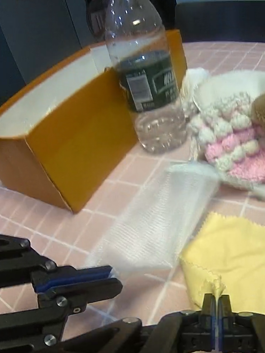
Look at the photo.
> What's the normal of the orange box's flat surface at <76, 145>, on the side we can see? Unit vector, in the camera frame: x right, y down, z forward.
x=0.77, y=0.18, z=-0.62
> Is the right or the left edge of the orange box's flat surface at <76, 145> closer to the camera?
Left.
